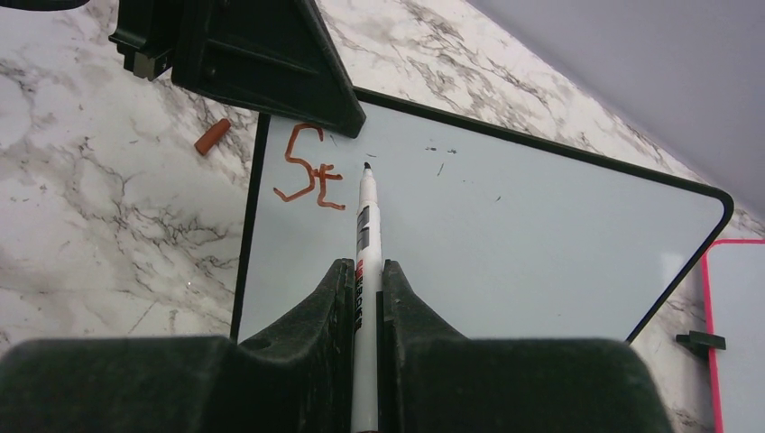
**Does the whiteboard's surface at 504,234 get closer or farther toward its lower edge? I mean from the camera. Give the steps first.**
Normal (right, down, forward): (0.07, 0.48, -0.87)
Result: farther

